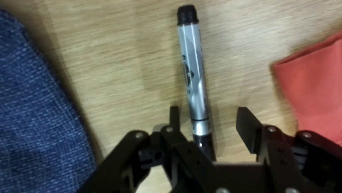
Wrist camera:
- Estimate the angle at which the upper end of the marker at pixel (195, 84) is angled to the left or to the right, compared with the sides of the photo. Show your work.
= Ends: upper (185, 5); lower (206, 161)
Result: to the left by 8°
